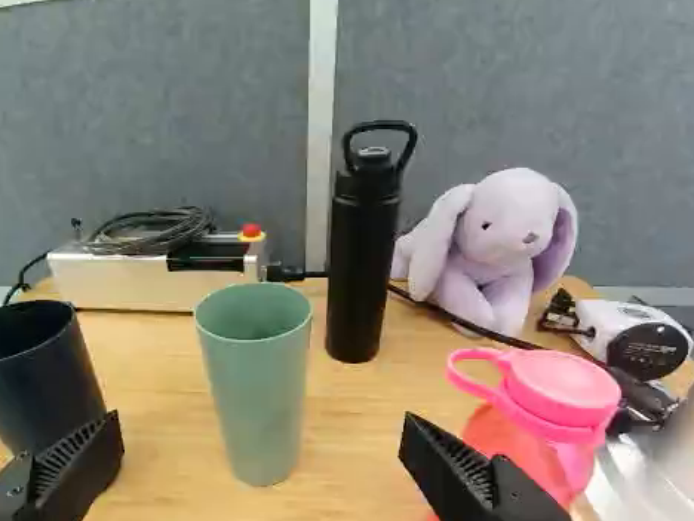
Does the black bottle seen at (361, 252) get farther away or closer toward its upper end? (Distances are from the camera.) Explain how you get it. Ends: upper (374, 121); lower (349, 363)
Axis, lower to upper (right, down, forward): (0.05, -0.92, -0.39)
Result: Closer
